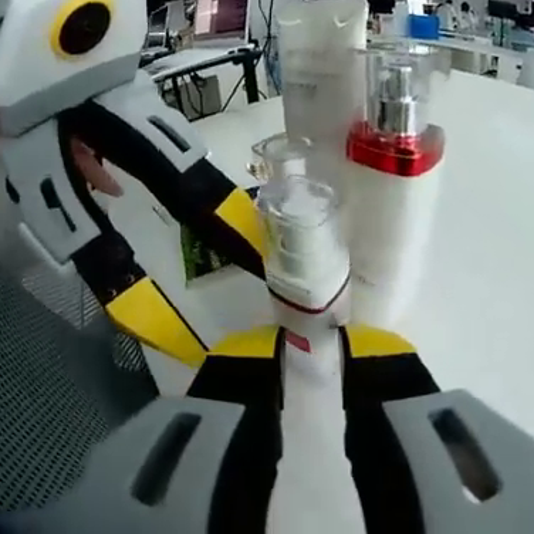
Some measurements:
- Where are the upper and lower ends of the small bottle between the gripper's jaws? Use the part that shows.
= <301, 175> and <317, 375>
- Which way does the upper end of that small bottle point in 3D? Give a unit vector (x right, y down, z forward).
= (-0.13, -0.74, -0.66)
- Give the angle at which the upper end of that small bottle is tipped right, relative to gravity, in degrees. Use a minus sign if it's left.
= 2
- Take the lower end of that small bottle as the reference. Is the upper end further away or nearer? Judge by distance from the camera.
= Nearer
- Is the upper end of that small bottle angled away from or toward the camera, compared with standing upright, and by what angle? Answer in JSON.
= {"direction": "away", "degrees": 4}
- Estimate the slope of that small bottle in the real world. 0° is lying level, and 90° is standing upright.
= 85 degrees
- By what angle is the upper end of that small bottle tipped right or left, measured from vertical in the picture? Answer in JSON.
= {"direction": "left", "degrees": 4}
